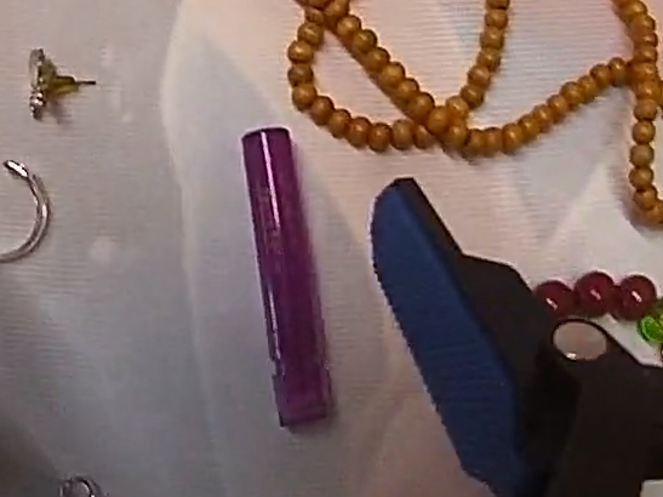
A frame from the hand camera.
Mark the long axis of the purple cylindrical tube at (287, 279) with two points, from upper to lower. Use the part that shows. (265, 127) and (305, 429)
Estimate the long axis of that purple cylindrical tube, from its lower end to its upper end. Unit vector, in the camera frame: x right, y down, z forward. (-0.16, -0.99, 0.02)
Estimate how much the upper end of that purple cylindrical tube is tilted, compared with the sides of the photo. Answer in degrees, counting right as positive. -8
